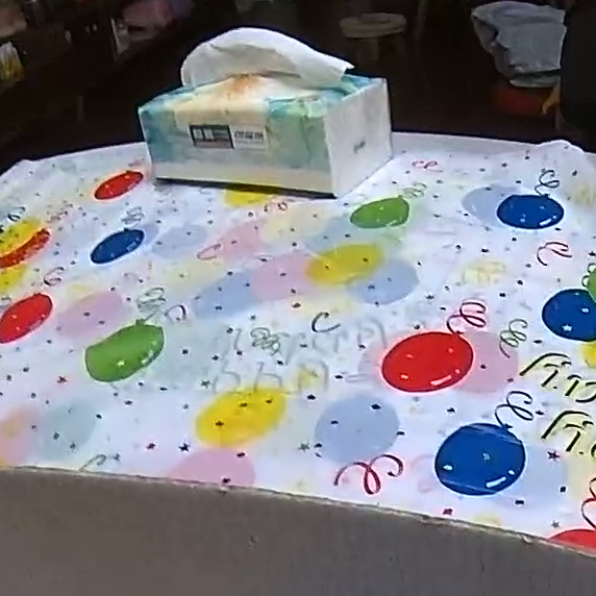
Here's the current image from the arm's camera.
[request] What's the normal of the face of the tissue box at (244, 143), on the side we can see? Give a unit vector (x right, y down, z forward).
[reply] [-0.51, 0.54, -0.67]
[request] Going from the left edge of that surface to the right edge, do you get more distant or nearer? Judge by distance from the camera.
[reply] nearer
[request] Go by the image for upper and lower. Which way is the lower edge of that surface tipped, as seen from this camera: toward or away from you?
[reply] away
